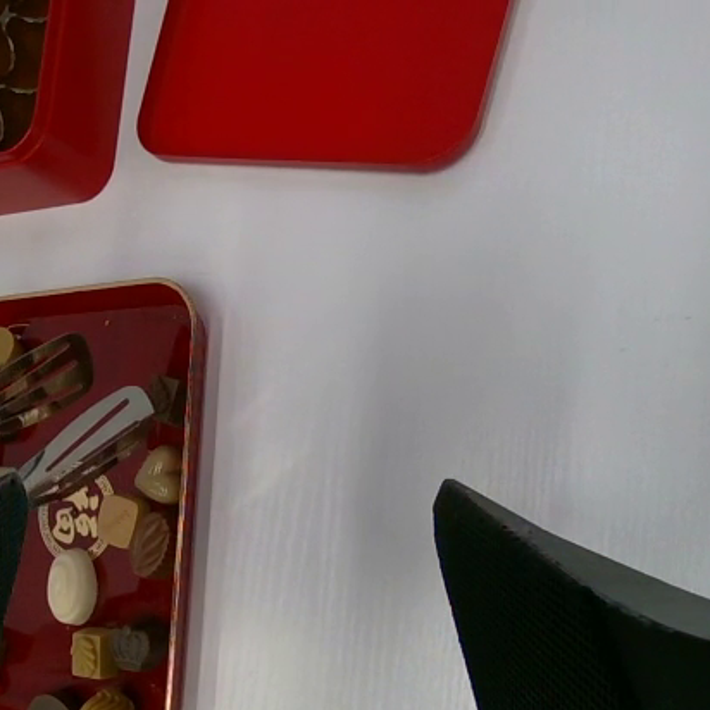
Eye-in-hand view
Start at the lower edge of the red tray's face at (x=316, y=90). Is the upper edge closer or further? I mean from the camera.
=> Further
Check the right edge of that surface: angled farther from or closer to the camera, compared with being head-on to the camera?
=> Closer to the camera
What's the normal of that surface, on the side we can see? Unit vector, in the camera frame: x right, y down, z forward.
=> (-0.34, -0.21, -0.91)
